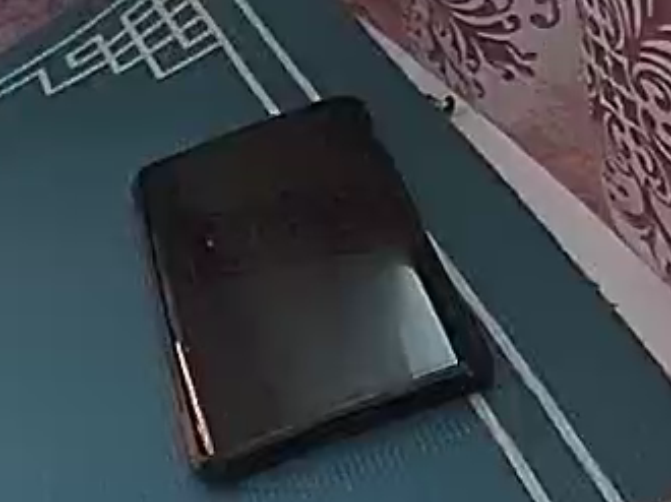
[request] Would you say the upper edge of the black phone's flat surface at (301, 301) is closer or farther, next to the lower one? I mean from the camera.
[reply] farther
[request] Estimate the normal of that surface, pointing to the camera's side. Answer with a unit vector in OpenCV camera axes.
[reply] [-0.24, -0.77, -0.59]
